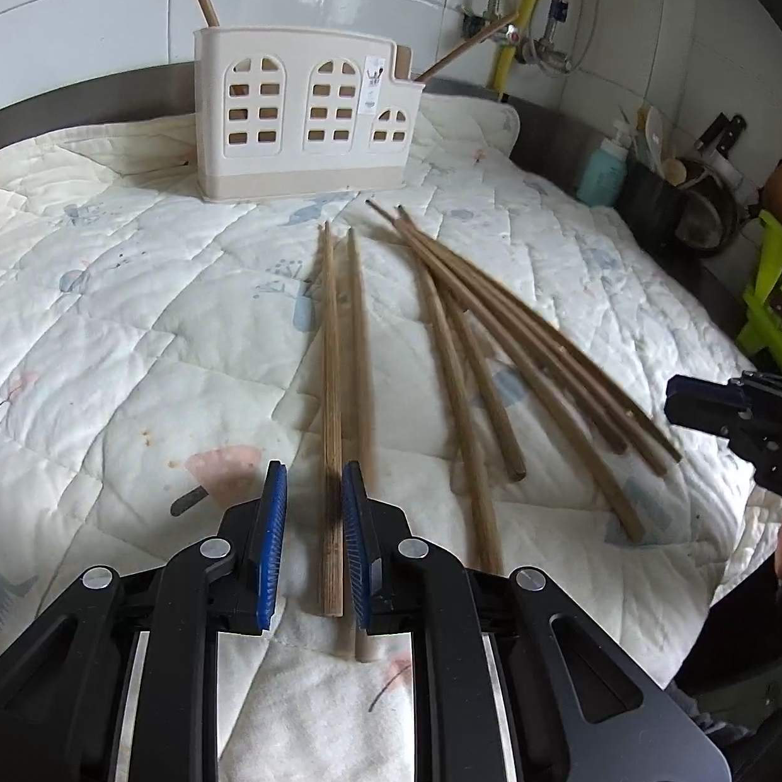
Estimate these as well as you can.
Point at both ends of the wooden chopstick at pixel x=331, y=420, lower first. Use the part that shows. x=331, y=616 and x=328, y=222
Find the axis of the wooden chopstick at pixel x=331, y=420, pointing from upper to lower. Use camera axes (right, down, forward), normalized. x=0.10, y=0.79, z=-0.61
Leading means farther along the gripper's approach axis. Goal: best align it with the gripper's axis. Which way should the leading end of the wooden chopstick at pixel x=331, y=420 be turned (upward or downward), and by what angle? turn it 35° down
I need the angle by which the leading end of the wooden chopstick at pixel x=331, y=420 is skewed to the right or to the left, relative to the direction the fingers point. 2° right
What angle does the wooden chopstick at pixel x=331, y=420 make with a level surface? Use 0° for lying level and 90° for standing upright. 1°
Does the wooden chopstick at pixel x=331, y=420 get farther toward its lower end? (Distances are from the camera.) no
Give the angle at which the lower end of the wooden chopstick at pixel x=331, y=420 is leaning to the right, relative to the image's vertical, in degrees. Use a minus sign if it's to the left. 0
